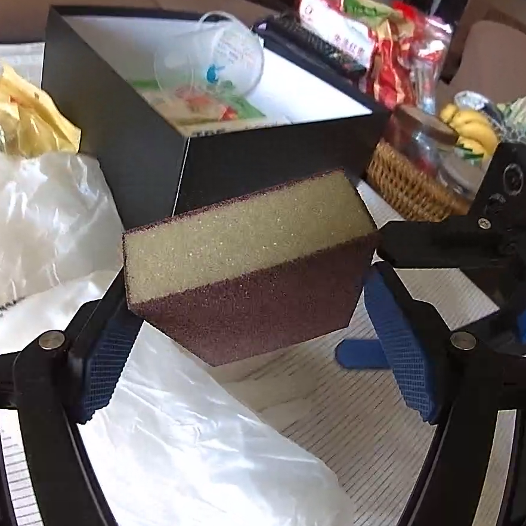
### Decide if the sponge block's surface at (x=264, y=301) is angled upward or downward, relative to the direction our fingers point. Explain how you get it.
Normal (right, down, forward): x=0.24, y=0.85, z=-0.47
Fingers: x=-0.03, y=-0.50, z=0.87
Result: down

